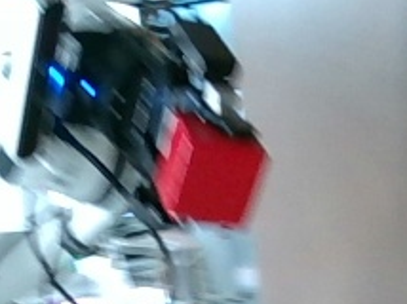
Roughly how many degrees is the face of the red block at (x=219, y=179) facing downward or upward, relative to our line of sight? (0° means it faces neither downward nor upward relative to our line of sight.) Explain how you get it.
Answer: Normal (right, down, forward): x=0.26, y=0.40, z=-0.88
Result: Downward by 27°
